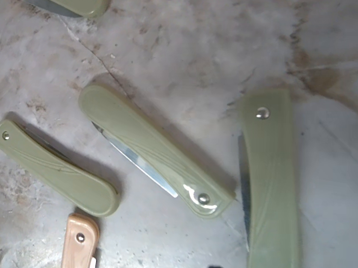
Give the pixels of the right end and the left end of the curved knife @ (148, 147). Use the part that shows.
(221, 213) and (83, 88)
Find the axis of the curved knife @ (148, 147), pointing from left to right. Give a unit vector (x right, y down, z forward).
x=0.77, y=0.64, z=-0.01
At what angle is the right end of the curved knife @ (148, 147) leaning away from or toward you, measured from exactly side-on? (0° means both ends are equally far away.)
toward me by 4 degrees
